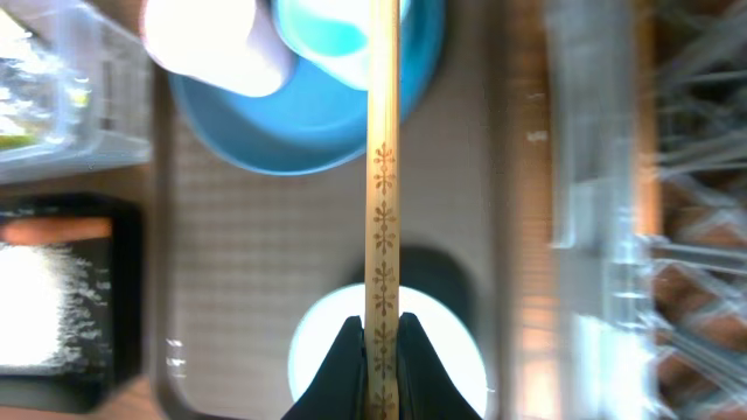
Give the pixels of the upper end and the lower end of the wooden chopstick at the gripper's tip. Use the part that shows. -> [384, 0] and [380, 419]
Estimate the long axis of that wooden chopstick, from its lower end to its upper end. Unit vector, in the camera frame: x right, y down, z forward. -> x=0.01, y=-0.99, z=0.12
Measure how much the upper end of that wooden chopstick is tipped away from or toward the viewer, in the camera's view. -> away from the viewer by 9 degrees
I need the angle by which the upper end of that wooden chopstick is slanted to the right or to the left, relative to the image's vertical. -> 0 degrees
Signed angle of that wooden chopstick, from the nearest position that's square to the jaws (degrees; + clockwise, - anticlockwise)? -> 0
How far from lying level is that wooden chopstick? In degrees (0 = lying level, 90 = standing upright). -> 5 degrees
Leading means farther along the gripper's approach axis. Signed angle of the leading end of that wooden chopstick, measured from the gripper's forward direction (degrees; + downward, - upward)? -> -58
